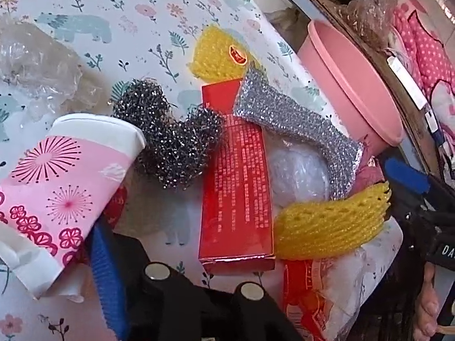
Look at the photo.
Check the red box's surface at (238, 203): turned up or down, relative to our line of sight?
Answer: up
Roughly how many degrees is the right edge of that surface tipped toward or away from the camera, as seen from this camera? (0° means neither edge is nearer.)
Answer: toward the camera by 6 deg
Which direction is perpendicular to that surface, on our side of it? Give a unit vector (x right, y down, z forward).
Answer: (-0.14, -0.57, -0.81)
